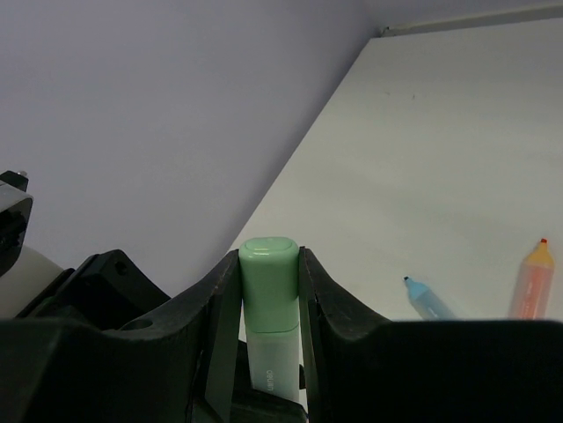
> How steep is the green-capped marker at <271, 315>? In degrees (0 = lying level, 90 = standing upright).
47°
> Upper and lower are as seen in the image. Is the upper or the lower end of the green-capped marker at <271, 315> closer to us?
upper
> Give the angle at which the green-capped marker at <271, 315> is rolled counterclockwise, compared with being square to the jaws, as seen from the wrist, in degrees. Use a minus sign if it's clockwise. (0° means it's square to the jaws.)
0
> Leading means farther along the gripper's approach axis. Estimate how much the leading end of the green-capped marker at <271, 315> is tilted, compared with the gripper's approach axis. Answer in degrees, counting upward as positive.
68
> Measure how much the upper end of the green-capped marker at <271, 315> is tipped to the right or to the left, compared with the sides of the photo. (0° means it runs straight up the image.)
2° left
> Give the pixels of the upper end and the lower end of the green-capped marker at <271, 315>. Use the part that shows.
<268, 237> and <275, 402>
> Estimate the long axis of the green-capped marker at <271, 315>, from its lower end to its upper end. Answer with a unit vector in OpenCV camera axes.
(-0.02, -0.89, -0.46)
